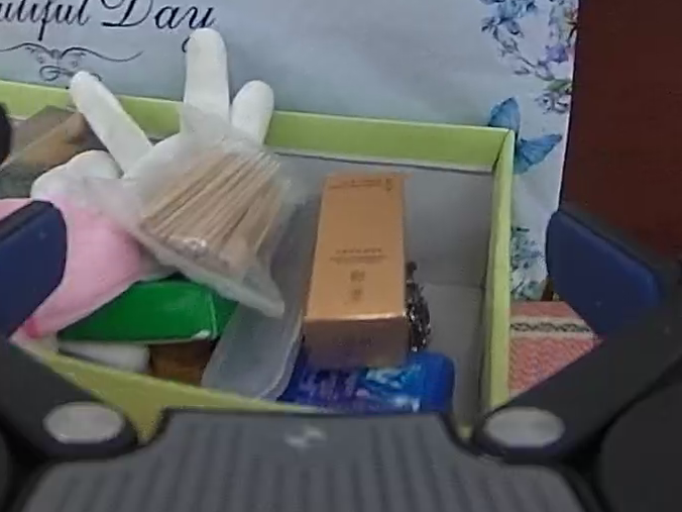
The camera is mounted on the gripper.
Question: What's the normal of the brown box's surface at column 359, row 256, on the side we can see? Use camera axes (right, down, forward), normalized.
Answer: [-0.07, -0.77, -0.64]

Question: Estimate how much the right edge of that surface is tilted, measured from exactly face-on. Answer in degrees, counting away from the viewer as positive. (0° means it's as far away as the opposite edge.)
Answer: -5

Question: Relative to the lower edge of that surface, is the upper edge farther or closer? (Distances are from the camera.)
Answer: Farther.

